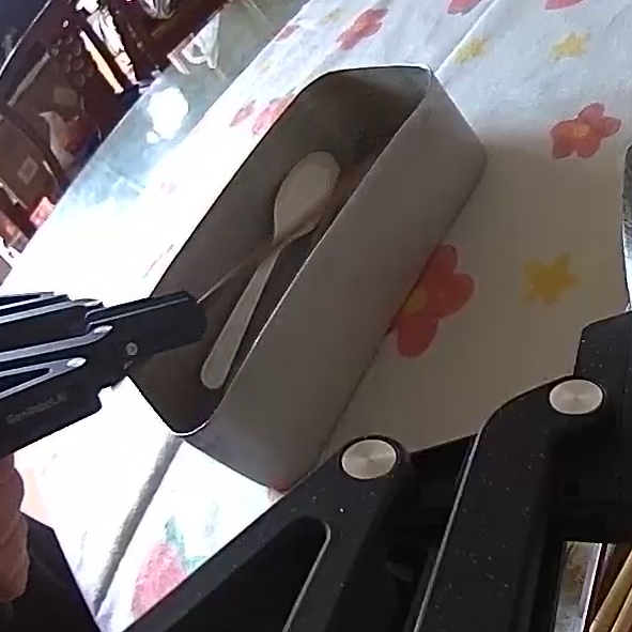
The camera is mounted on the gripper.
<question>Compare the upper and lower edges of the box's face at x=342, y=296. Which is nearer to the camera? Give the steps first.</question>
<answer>Normal (right, down, forward): (0.55, 0.23, -0.81)
Result: upper</answer>
